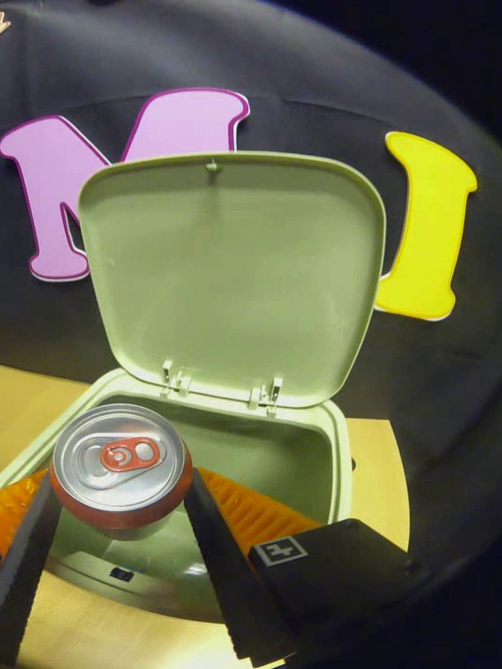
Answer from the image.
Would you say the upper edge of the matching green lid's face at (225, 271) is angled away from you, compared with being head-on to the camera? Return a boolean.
false
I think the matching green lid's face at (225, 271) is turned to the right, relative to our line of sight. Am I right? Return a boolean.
false
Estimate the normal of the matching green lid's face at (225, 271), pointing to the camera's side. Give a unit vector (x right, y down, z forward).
(-0.15, 0.52, -0.84)
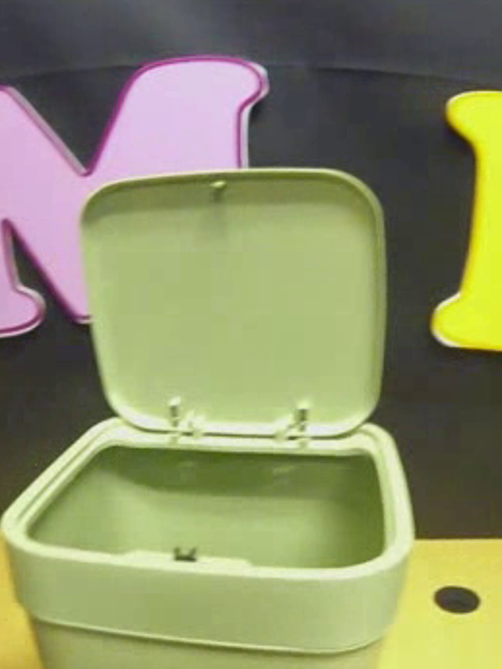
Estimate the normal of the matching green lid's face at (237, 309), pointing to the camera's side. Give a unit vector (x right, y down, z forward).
(-0.15, 0.29, -0.94)
